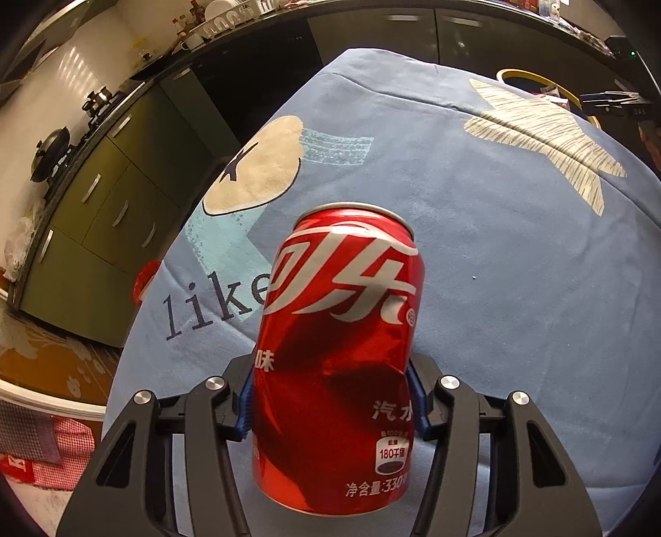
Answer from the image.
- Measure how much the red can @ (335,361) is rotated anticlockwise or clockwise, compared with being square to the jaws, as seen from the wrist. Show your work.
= Ends: upper (343,202); lower (324,515)
Axis, lower to upper (right, down, forward): x=0.06, y=-0.97, z=0.23
Fingers: x=-0.02, y=-0.25, z=0.97
Result: 4° clockwise
